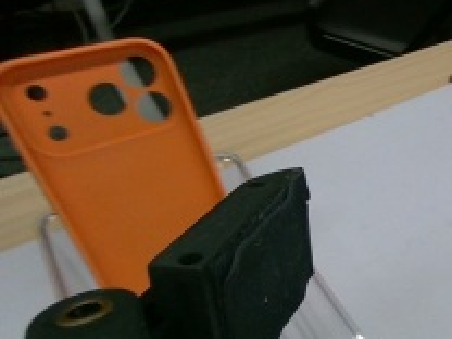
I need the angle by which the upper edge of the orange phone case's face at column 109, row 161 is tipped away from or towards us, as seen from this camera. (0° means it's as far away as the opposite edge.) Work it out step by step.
Normal (right, down, forward): (0.18, 0.13, -0.97)
Result: towards us by 7°
